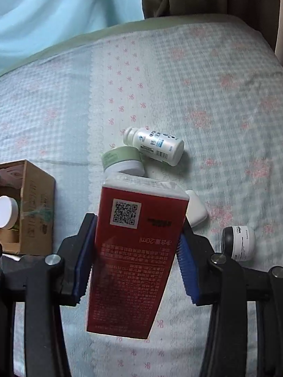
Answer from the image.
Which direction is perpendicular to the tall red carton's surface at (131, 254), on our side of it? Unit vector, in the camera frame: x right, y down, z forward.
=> (0.01, 0.13, -0.99)
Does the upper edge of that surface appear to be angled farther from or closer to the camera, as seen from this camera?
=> closer
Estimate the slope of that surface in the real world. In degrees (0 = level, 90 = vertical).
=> 26 deg
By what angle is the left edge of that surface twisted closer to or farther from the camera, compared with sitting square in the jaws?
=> farther by 2 deg
